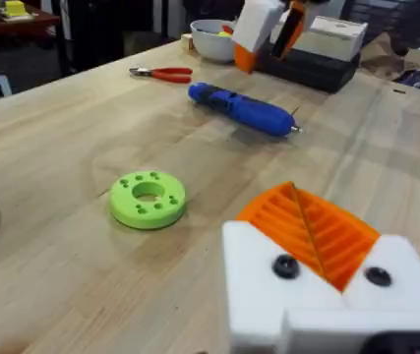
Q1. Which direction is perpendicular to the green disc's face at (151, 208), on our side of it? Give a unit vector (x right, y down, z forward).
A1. [0.08, -0.80, -0.59]

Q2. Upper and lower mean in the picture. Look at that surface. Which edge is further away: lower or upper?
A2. upper

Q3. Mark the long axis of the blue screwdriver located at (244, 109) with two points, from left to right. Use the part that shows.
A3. (189, 87) and (298, 131)

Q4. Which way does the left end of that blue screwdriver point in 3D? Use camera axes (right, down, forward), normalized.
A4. [-0.75, -0.42, 0.51]

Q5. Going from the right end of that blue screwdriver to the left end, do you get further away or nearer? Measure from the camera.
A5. further away

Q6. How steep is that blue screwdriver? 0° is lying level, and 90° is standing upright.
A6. 1°

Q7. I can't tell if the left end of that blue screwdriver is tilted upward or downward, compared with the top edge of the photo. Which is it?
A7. up

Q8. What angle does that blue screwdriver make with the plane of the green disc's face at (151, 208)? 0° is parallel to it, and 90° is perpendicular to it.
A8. 1°

